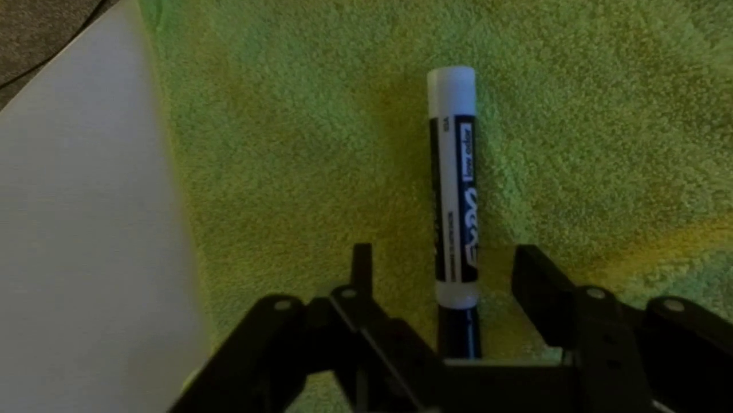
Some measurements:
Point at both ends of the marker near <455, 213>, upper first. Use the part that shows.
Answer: <449, 67> and <461, 361>
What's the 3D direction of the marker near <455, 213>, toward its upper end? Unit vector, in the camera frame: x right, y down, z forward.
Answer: x=-0.05, y=-1.00, z=-0.05
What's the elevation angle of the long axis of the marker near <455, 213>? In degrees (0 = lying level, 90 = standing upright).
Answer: 3 degrees
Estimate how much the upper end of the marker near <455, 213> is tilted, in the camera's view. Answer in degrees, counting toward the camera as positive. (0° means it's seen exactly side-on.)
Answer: 5
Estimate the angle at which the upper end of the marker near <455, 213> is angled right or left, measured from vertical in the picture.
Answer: left by 2 degrees
